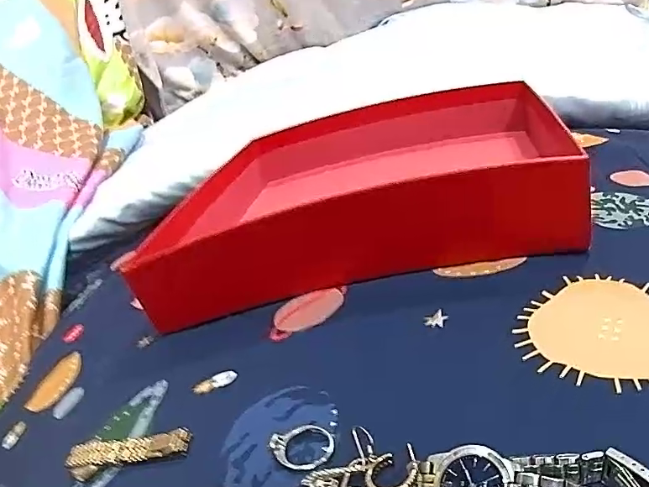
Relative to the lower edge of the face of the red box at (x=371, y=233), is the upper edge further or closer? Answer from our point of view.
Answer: closer
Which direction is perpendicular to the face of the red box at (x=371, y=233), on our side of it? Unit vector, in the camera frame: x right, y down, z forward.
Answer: (-0.17, 0.48, -0.86)
